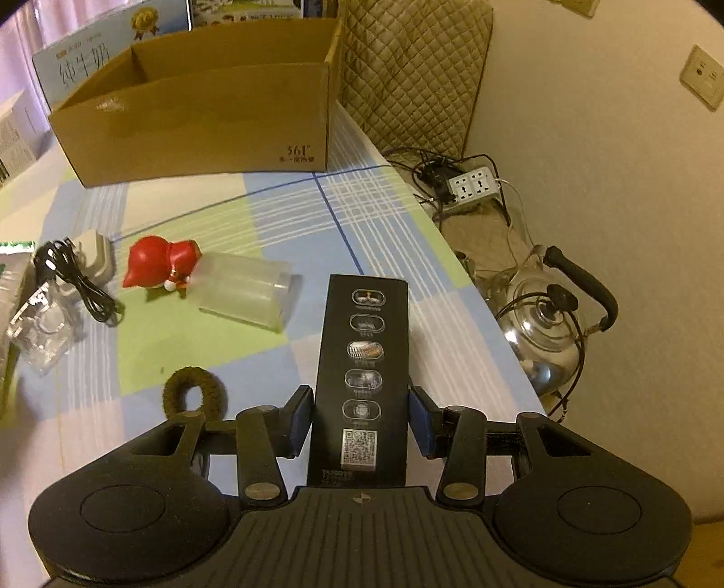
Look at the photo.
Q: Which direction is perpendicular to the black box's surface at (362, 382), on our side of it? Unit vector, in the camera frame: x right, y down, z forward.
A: x=0.03, y=-0.52, z=-0.85
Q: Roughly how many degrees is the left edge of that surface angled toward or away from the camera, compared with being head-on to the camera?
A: Toward the camera by 2°
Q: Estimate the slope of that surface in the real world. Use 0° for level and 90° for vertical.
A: 3°
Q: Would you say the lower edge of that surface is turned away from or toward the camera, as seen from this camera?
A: Toward the camera
